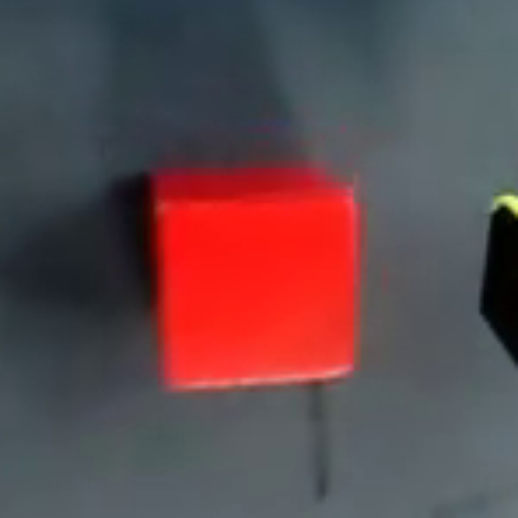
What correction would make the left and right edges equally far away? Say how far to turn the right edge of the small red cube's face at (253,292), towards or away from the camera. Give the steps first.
Normal (right, down, forward): x=0.17, y=0.26, z=-0.95
Result: turn it 10° towards the camera
